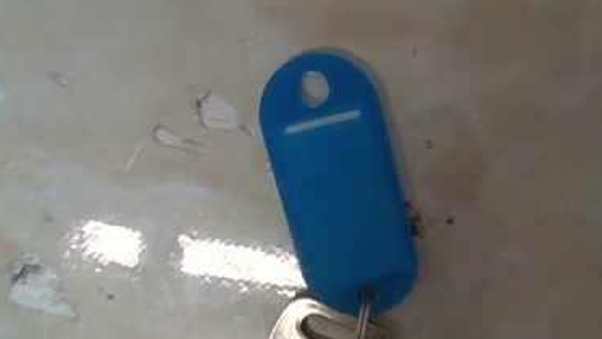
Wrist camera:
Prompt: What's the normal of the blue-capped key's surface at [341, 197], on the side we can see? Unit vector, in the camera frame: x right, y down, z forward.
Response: (-0.27, 0.16, -0.95)

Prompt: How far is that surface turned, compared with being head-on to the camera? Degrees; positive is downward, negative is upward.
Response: 12

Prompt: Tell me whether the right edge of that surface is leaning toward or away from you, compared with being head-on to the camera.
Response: Toward me.

